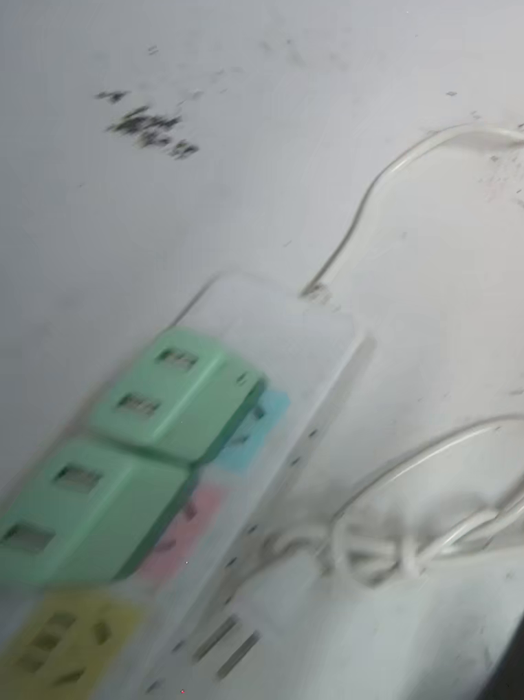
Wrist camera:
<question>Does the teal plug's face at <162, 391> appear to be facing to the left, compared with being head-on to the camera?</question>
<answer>Yes.</answer>
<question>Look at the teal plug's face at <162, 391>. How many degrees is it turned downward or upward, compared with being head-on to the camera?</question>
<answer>18 deg upward.</answer>
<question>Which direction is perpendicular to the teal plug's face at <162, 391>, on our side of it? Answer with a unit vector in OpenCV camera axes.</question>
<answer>(-0.33, -0.33, -0.88)</answer>
